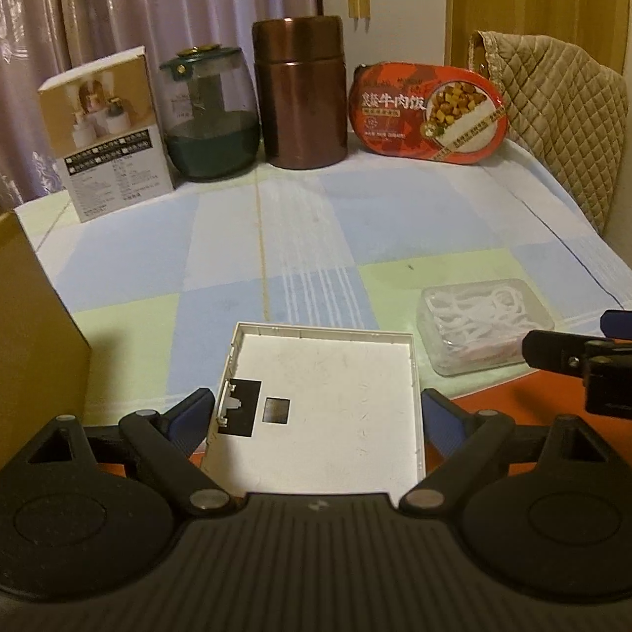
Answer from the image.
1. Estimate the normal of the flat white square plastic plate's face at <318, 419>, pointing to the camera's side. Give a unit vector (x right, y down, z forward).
(-0.04, -0.63, -0.78)
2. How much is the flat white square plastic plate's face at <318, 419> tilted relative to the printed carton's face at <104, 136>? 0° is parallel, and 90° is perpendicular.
86 degrees
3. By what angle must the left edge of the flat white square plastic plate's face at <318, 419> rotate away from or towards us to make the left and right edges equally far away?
turn it towards us by 2 degrees
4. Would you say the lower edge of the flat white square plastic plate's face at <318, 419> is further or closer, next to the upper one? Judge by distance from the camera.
closer
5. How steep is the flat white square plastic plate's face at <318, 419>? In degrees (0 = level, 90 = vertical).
3 degrees
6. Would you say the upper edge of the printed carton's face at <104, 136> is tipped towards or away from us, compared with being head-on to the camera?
towards
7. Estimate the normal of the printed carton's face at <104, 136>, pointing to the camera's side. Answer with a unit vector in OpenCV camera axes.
(0.39, 0.66, -0.64)
